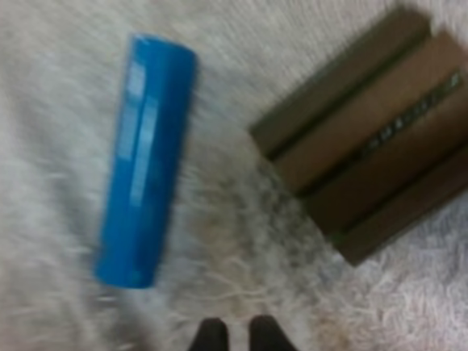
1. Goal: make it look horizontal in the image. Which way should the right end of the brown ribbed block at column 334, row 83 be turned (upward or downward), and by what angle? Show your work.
Ends: right column 423, row 11; left column 257, row 147
Result: Turn it 39° down.
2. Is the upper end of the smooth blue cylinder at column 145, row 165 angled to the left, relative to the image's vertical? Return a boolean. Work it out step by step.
Ends: upper column 166, row 39; lower column 124, row 287
Result: False
